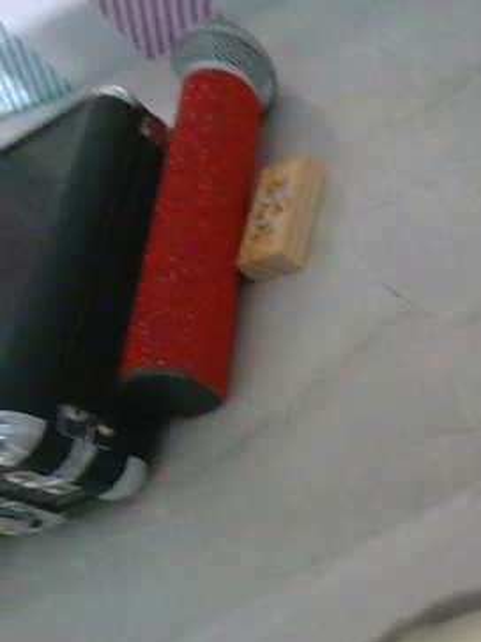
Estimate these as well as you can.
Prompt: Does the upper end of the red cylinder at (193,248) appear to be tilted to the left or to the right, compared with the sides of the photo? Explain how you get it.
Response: Ends: upper (225,70); lower (164,415)
Result: To the right.

